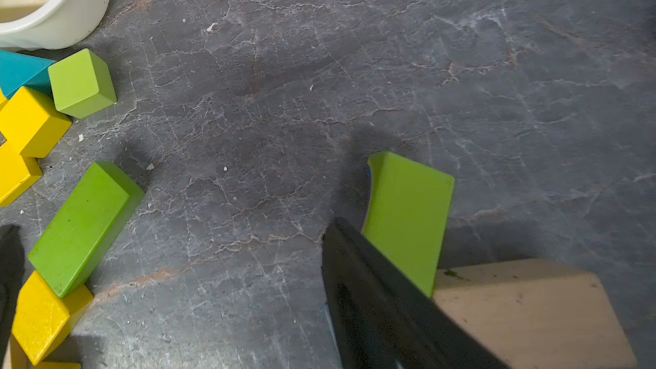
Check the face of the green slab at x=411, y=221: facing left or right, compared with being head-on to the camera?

right

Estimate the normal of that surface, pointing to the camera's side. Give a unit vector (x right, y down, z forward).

x=0.21, y=-0.02, z=-0.98

